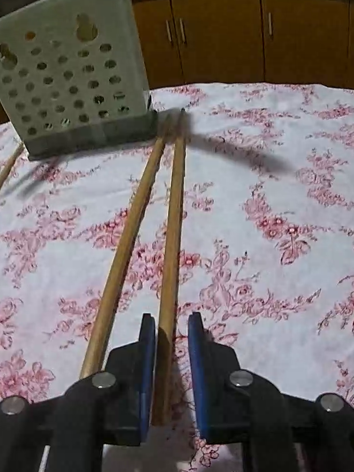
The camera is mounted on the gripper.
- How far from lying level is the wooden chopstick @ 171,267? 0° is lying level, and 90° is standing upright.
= 0°
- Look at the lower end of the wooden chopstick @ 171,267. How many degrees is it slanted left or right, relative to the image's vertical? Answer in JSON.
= {"direction": "left", "degrees": 4}
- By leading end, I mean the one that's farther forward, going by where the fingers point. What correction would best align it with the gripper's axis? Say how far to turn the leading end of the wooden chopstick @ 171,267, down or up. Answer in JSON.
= {"turn": "down", "degrees": 38}
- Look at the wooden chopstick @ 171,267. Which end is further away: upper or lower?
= the upper end
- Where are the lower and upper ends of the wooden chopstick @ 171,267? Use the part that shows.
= 158,425 and 183,109
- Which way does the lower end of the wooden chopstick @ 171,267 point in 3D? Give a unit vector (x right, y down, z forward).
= (-0.05, 0.76, -0.65)
